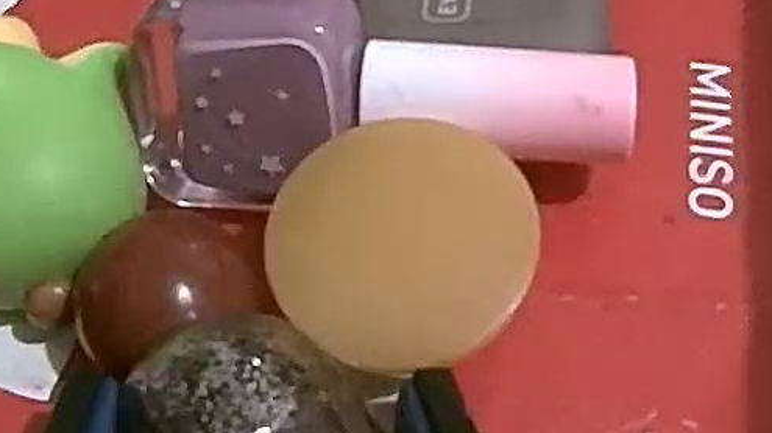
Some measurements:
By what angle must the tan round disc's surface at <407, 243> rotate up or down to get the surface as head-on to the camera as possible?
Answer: Turn it down by 30°.
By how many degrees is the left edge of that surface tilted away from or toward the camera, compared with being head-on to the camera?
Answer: Away by 3°.
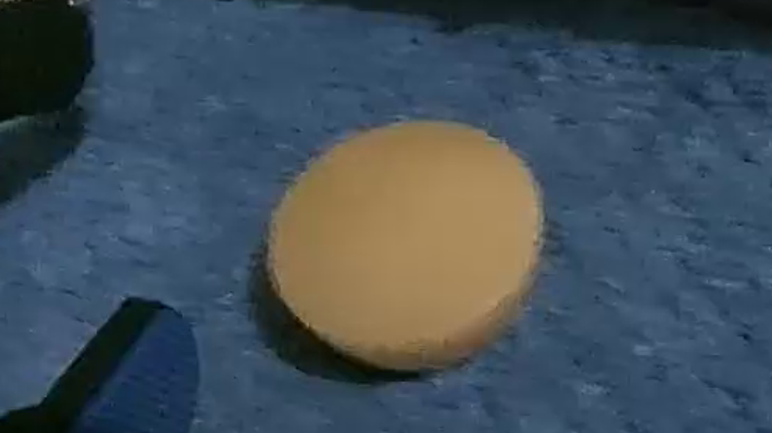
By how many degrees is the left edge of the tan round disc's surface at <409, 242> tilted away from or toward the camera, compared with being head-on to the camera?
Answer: Away by 18°.
